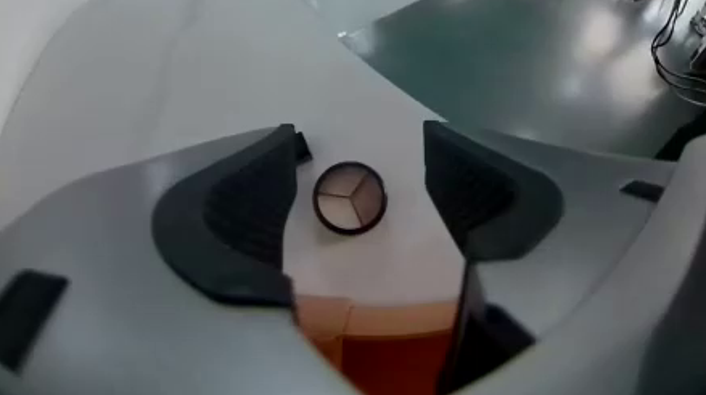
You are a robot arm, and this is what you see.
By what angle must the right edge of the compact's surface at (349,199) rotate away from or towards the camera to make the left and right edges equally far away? turn it away from the camera by 5°
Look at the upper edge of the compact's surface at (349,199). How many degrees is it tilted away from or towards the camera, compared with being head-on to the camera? away by 7°
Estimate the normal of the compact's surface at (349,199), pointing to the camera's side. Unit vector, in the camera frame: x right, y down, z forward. (-0.07, -0.12, -0.99)
